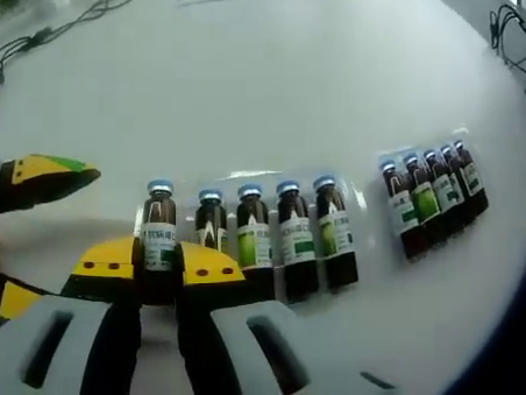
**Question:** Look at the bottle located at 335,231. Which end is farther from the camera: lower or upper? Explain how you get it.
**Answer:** Ends: upper 322,176; lower 342,287
Axis, lower to upper (right, down, forward): [-0.14, -0.90, 0.41]
Result: upper

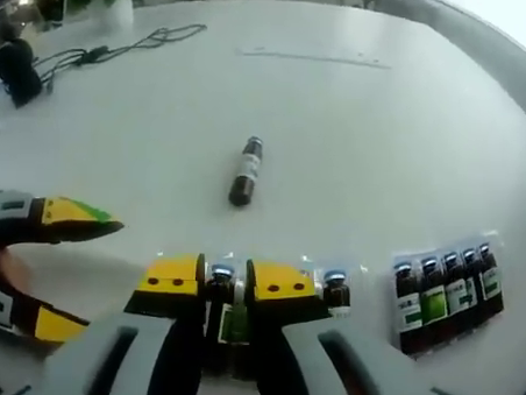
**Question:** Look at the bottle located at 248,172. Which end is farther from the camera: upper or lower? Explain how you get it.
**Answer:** Ends: upper 257,137; lower 238,206
Axis, lower to upper (right, down, forward): [0.17, -0.82, 0.55]
Result: upper

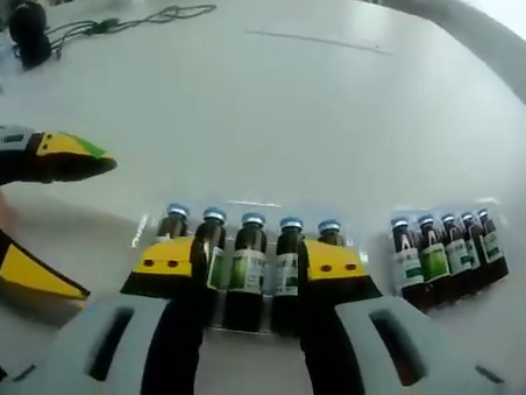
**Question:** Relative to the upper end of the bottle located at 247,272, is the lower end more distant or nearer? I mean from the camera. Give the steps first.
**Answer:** Ends: lower 240,330; upper 254,213
Axis, upper to lower (right, down, forward): [-0.06, 0.71, -0.70]
Result: nearer

